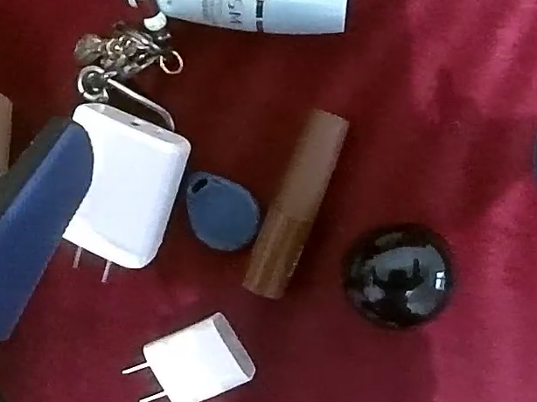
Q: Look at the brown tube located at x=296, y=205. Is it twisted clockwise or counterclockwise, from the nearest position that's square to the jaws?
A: clockwise
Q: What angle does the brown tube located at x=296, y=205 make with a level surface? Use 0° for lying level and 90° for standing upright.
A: 2°
